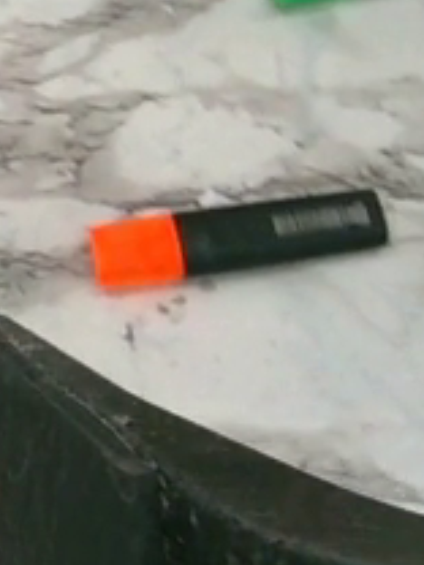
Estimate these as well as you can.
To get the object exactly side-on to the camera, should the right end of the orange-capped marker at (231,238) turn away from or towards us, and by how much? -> Turn it 10 degrees towards us.
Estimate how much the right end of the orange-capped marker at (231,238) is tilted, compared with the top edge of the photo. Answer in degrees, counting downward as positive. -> -8
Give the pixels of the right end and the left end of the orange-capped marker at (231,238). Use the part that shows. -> (385,216) and (92,259)
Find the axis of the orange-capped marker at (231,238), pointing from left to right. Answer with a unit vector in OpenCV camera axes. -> [0.98, -0.16, 0.15]
